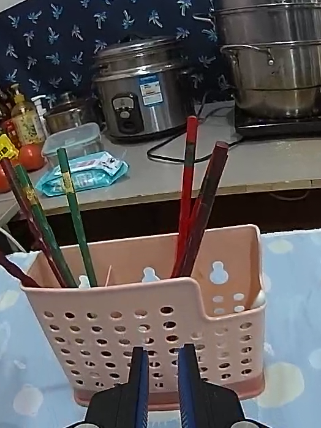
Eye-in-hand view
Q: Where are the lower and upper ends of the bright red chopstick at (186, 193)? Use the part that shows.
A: (179, 270) and (193, 115)
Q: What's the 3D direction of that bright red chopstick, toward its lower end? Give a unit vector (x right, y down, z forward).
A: (-0.08, 0.98, 0.15)
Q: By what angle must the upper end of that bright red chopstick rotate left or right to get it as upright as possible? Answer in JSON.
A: {"turn": "left", "degrees": 15}
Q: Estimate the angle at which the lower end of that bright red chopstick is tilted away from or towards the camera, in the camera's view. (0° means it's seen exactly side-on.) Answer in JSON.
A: {"direction": "away", "degrees": 6}
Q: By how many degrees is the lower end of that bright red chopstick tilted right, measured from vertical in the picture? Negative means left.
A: -5
